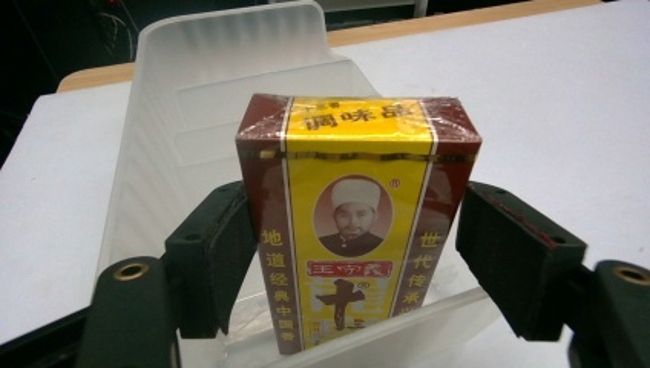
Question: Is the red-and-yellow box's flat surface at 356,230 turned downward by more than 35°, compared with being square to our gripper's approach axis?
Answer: No.

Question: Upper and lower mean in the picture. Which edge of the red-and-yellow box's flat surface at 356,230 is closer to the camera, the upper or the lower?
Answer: Upper.

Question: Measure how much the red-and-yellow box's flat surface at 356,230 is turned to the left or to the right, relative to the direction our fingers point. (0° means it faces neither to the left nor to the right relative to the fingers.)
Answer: 0°.

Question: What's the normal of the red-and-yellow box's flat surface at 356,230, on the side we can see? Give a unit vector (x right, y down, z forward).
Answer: (0.00, 0.57, -0.82)

